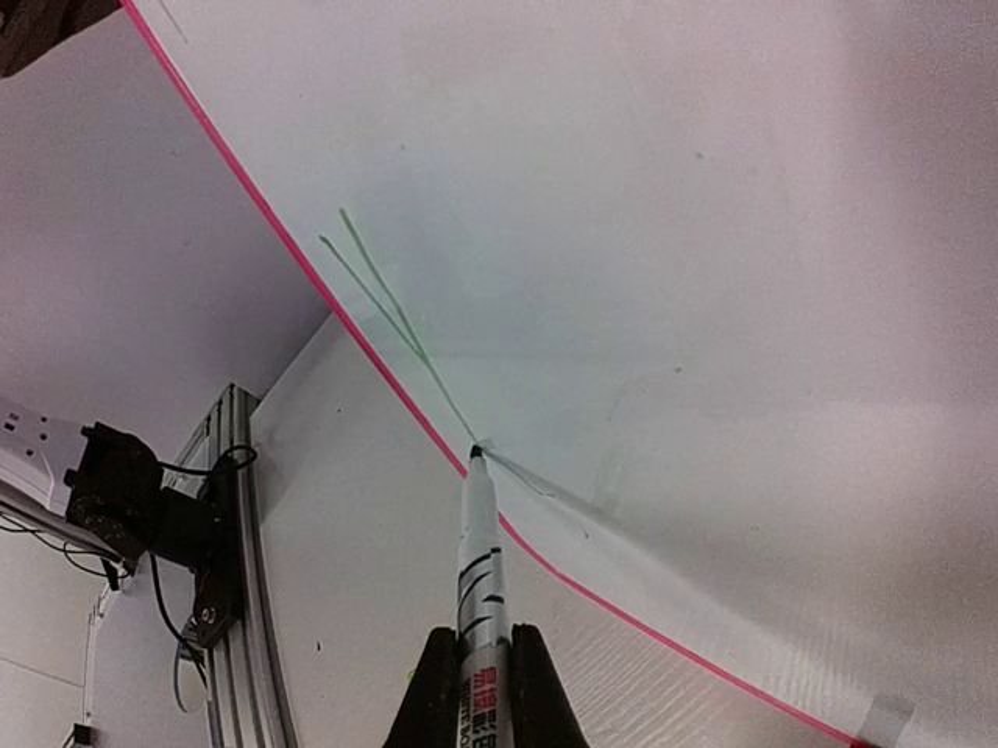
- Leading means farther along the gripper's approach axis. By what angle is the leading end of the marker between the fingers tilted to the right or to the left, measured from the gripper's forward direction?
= to the left by 1°
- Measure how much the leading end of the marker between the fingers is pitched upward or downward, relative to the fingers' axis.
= downward by 4°
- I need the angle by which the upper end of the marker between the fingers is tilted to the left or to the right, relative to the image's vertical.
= to the left by 2°
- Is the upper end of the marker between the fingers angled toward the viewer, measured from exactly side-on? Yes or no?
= no
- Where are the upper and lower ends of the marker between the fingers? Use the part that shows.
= x=478, y=446 and x=486, y=747
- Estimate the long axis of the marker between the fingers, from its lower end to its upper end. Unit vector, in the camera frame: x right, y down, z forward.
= [-0.05, -0.37, 0.93]
